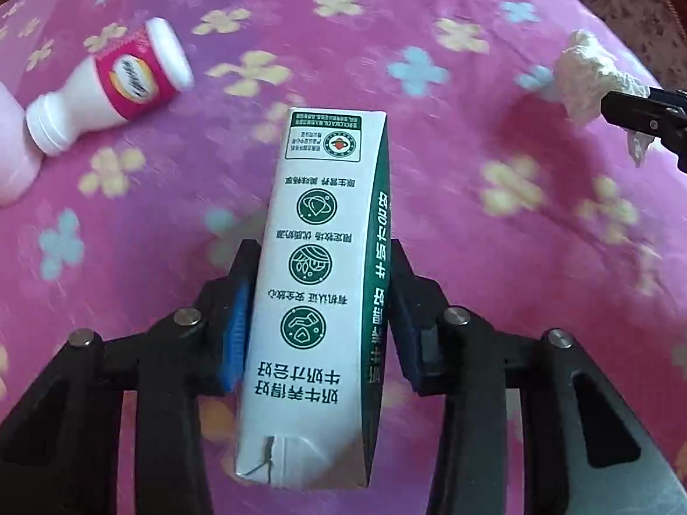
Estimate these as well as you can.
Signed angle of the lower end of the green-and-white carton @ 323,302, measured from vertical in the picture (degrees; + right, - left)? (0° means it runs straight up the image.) -5
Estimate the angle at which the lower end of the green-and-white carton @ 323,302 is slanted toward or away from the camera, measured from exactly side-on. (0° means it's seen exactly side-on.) 13° toward the camera
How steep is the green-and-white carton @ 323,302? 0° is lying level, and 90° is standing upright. 0°
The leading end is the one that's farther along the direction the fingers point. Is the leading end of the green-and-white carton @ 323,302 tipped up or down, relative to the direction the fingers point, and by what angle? 42° up
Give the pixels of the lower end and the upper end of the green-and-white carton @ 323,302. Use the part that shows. 306,489 and 336,109
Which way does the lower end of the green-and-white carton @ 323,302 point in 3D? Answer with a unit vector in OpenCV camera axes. (-0.05, 0.96, -0.29)
